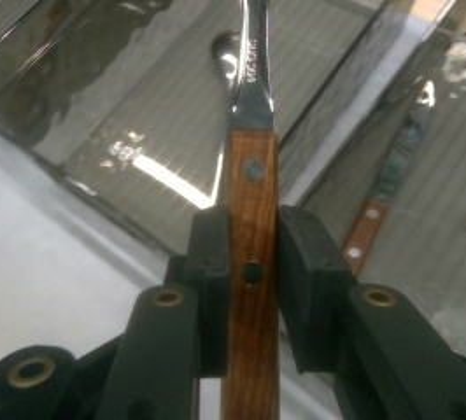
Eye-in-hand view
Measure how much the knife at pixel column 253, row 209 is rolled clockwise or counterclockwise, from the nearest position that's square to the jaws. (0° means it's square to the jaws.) 0°
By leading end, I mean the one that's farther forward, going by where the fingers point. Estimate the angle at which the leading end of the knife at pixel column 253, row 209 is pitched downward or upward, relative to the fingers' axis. 68° upward
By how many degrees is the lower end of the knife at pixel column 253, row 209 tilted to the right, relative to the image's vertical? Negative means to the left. 0
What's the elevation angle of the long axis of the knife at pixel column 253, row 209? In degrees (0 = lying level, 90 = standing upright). 18°
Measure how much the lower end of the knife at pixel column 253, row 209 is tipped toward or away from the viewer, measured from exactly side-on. 5° toward the viewer
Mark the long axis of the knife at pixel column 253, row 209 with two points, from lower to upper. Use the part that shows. column 254, row 418 and column 252, row 0
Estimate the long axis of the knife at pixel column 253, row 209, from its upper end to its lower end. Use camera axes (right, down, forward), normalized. x=0.00, y=1.00, z=-0.07
